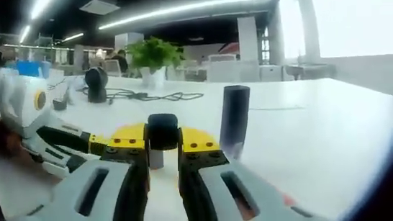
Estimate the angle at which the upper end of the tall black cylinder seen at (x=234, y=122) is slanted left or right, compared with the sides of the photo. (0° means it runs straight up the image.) 8 degrees right
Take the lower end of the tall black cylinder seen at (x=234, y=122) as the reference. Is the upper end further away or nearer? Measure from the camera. Nearer
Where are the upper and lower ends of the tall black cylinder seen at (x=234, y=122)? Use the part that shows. (x=238, y=85) and (x=228, y=158)
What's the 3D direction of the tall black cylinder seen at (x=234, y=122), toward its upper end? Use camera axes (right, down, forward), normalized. x=0.04, y=-0.95, z=-0.30
